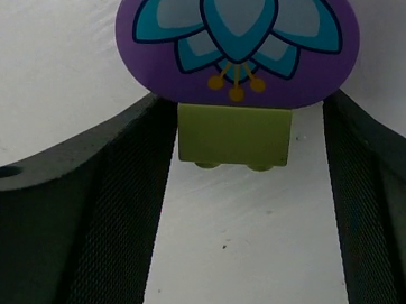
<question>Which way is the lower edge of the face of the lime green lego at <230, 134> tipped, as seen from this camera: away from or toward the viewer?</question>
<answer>away from the viewer</answer>
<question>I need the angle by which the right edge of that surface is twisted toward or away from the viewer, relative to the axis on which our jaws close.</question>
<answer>away from the viewer by 1 deg</answer>
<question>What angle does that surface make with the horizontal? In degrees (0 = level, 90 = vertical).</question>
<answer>3 deg</answer>
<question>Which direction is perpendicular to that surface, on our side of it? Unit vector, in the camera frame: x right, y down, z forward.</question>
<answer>x=-0.12, y=0.61, z=-0.78</answer>
